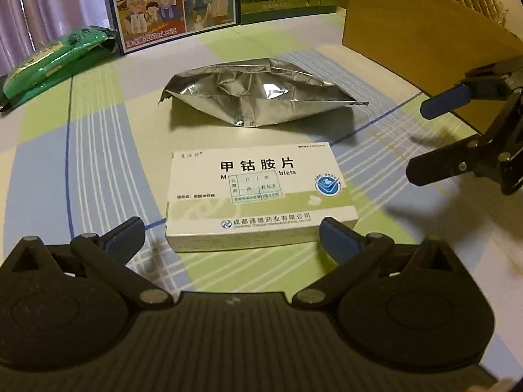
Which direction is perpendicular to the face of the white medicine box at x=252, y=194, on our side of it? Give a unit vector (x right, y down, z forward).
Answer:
x=0.07, y=-0.57, z=-0.82
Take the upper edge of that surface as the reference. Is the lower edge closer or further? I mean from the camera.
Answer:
Closer.
